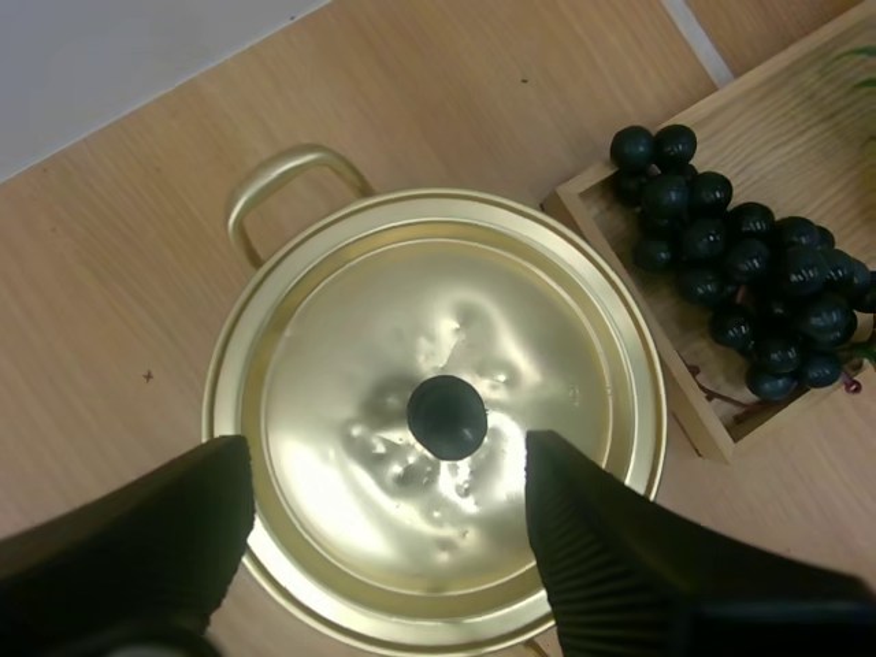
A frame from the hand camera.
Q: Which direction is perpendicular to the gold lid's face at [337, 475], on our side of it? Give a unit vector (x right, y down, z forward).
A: (0.07, -0.06, -1.00)
